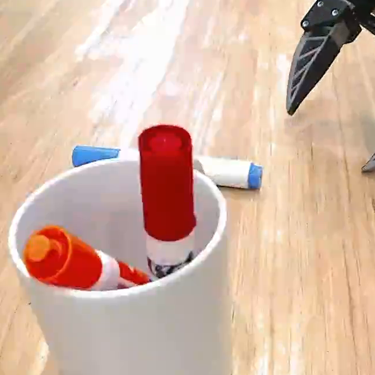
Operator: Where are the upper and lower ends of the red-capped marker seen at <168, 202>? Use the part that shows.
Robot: <163, 125> and <173, 277>
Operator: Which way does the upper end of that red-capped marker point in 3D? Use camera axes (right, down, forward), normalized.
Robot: (-0.01, -0.67, -0.75)
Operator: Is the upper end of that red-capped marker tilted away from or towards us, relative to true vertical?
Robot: Towards
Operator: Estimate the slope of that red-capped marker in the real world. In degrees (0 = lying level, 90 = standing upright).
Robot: 77 deg
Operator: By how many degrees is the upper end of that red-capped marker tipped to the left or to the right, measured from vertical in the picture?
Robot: Left by 4 deg
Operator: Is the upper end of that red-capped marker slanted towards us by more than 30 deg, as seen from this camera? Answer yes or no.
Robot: Yes
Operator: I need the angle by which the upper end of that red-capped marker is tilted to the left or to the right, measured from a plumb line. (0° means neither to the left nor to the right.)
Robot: Right by 2 deg
